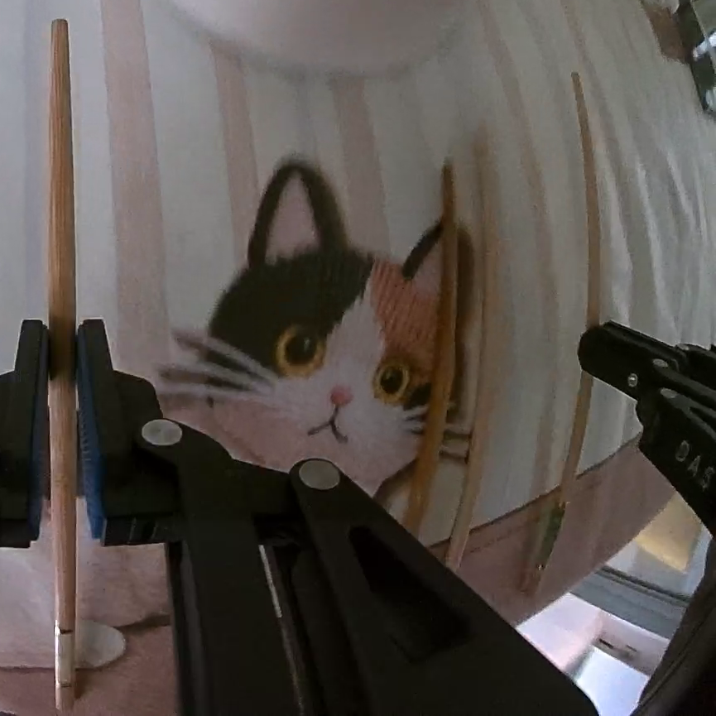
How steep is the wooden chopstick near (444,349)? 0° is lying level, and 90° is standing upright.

0°

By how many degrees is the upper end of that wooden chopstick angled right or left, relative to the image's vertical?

6° right

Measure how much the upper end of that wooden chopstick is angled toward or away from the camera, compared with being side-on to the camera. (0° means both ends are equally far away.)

2° toward

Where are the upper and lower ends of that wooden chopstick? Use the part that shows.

(445,160) and (408,534)

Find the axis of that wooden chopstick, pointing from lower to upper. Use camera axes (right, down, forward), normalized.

[0.08, -1.00, -0.05]

